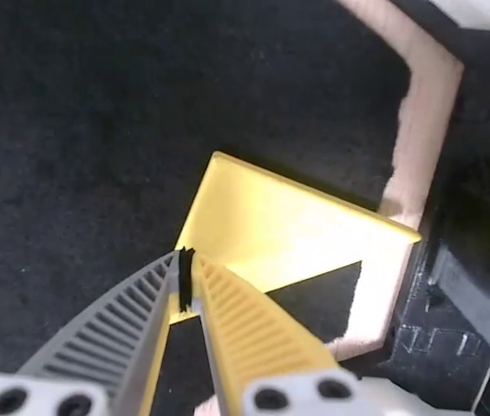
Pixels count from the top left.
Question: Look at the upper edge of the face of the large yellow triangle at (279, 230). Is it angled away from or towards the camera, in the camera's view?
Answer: towards

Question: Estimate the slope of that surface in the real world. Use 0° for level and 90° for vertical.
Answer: 2 deg

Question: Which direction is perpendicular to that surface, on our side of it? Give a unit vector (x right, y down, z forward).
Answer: [0.04, 0.41, -0.91]

